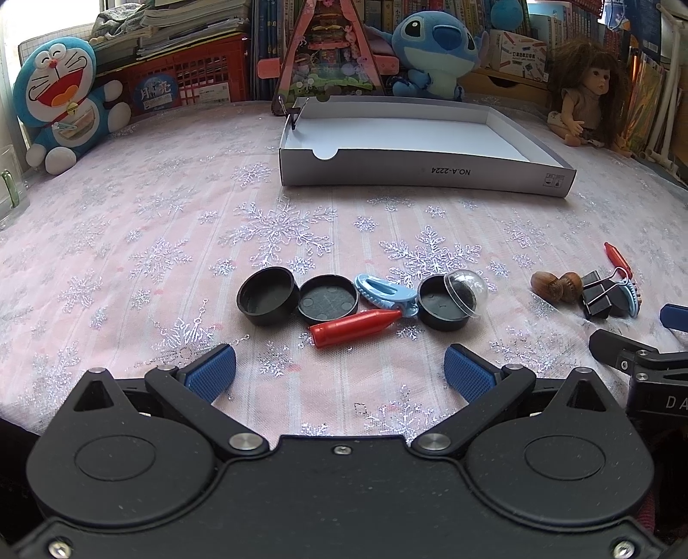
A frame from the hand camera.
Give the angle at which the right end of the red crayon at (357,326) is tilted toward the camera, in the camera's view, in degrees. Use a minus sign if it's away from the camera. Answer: -12
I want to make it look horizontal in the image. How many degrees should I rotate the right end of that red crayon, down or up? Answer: turn it 16 deg down
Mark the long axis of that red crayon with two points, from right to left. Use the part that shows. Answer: (402,312) and (311,339)
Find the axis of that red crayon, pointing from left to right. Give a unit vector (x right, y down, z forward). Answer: [0.95, -0.25, 0.20]
